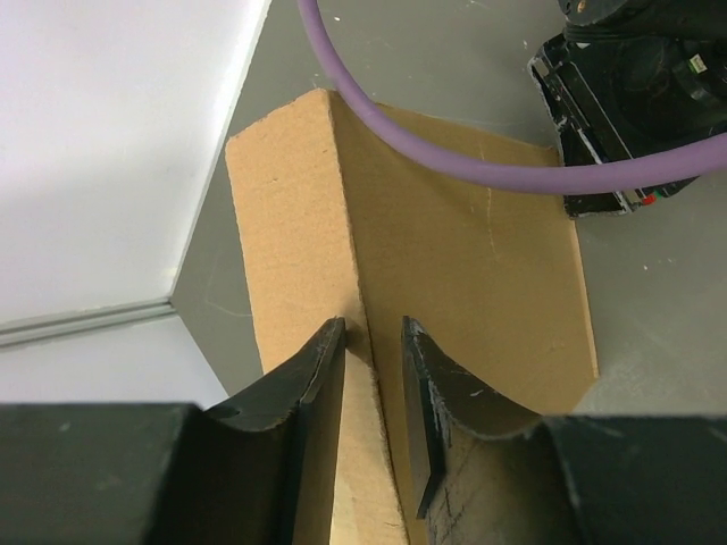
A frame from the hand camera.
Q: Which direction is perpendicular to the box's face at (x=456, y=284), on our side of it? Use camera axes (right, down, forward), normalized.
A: x=0.72, y=-0.13, z=-0.68
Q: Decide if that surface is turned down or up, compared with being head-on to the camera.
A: Up
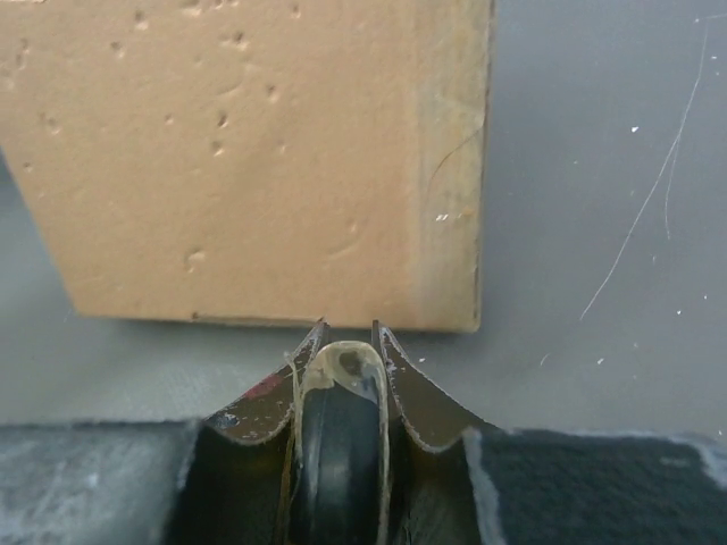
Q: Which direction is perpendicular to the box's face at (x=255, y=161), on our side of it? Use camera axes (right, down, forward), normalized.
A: x=-0.16, y=0.52, z=-0.84
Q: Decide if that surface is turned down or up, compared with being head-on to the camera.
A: Down
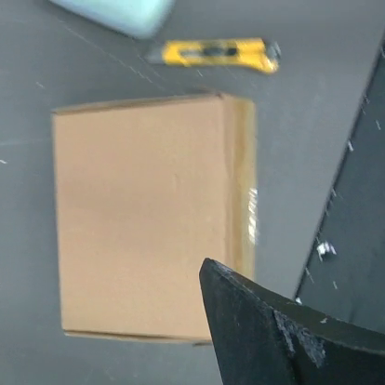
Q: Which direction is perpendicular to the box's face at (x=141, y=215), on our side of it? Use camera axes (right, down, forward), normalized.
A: x=-0.01, y=-0.01, z=-1.00
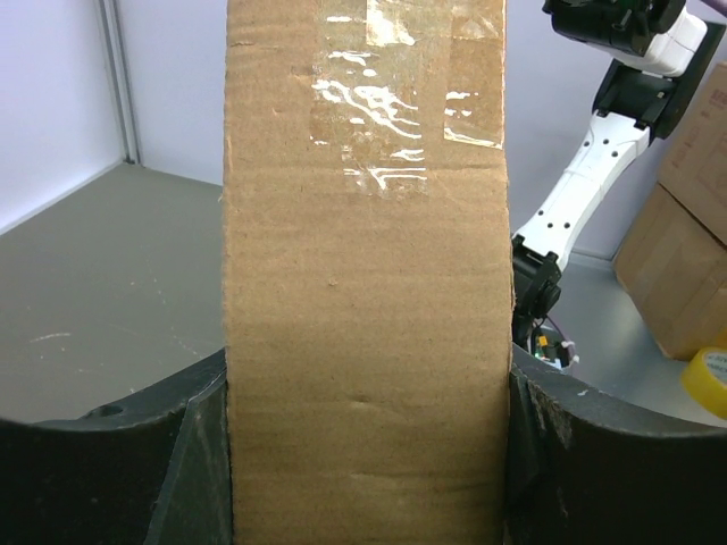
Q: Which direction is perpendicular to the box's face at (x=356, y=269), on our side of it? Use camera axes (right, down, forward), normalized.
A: x=0.05, y=0.03, z=-1.00
